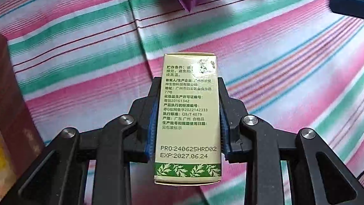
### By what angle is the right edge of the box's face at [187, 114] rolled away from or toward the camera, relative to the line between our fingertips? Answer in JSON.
{"direction": "none", "degrees": 0}

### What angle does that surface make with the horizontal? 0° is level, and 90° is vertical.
14 deg

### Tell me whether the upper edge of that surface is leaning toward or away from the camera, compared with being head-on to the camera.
away

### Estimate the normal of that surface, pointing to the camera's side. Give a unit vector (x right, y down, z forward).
(-0.01, -0.36, -0.93)

